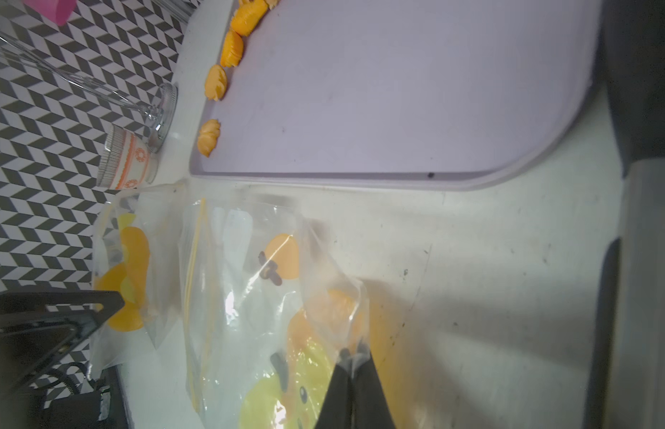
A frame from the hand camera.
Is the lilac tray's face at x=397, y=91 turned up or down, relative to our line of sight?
up
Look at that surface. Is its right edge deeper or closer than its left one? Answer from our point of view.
closer
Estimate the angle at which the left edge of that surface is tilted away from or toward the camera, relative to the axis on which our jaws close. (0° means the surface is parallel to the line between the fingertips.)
39° away
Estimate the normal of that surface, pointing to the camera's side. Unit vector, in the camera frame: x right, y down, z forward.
[-0.62, -0.23, -0.75]
